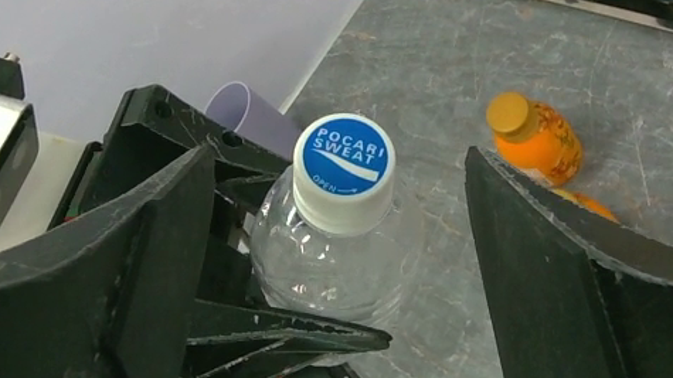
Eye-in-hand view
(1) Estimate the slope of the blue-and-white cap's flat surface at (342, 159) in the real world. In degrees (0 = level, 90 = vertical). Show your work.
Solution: Normal (right, down, forward): x=-0.01, y=-0.35, z=-0.94
Up: x=-0.60, y=-0.31, z=-0.74
Result: 37°
